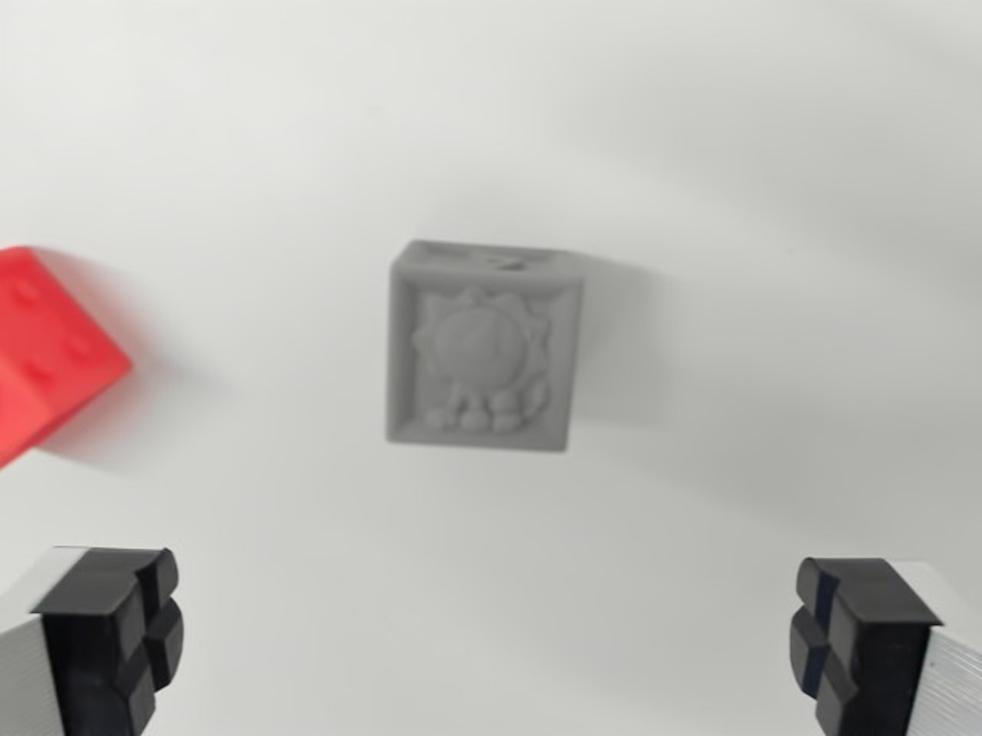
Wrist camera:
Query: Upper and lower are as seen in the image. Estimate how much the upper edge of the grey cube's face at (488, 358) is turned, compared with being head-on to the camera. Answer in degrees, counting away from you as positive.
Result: -13
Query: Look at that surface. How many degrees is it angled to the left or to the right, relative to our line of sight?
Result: 0 deg
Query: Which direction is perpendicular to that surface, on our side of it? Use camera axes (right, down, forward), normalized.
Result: (0.01, 0.24, -0.97)
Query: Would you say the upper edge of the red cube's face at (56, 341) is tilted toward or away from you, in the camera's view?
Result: away
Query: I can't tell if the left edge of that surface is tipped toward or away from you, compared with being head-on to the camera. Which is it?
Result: toward
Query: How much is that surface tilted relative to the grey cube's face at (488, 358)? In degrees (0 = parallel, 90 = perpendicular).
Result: 88 deg
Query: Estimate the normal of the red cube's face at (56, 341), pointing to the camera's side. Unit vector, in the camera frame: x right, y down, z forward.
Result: (0.80, -0.58, -0.17)
